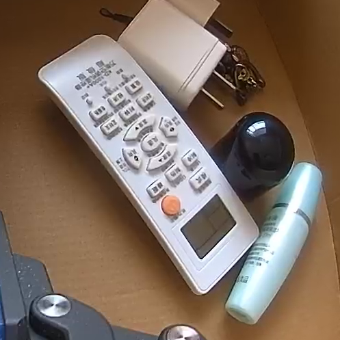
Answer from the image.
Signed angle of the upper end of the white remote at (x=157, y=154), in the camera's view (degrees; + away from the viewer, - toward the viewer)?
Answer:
0
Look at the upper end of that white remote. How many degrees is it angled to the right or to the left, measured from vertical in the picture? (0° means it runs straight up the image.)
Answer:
35 degrees to the left
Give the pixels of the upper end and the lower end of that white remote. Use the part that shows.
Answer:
(x=72, y=41) and (x=232, y=273)
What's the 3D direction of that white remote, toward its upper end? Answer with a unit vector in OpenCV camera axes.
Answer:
(-0.58, -0.81, -0.05)
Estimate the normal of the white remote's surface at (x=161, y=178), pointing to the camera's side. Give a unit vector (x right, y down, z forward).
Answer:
(0.41, -0.24, -0.88)
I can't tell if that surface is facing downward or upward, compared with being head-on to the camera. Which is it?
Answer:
upward
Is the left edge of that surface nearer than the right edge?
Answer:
yes
